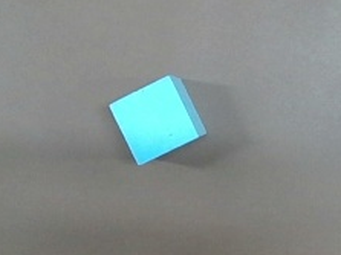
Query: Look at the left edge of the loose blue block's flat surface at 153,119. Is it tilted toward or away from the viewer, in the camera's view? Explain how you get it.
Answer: Normal (right, down, forward): (-0.19, 0.04, -0.98)
Result: away from the viewer
